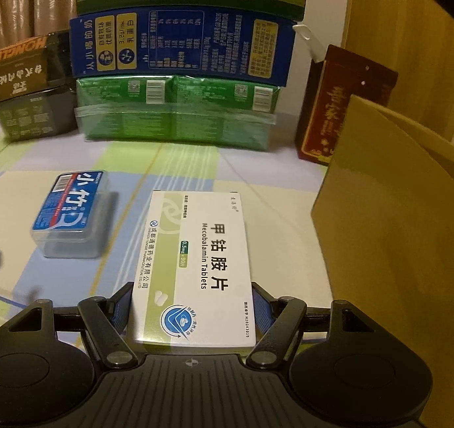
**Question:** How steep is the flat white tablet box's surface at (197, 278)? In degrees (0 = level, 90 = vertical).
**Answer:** 5°

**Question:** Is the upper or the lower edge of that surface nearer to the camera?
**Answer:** lower

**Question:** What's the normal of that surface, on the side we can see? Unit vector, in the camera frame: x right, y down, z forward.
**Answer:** x=0.10, y=-0.68, z=-0.72

